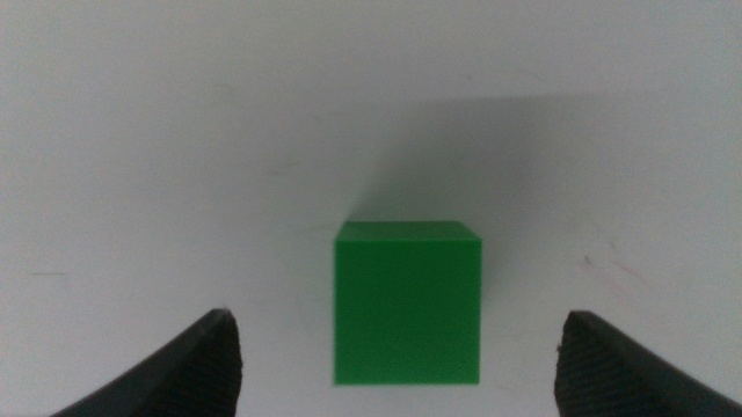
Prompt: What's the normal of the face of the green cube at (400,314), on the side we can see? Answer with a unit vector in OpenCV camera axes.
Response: [0.01, 0.06, -1.00]

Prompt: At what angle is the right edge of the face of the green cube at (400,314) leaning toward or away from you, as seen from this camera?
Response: 4 degrees away from me

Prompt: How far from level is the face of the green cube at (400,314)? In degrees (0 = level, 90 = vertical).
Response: 0 degrees

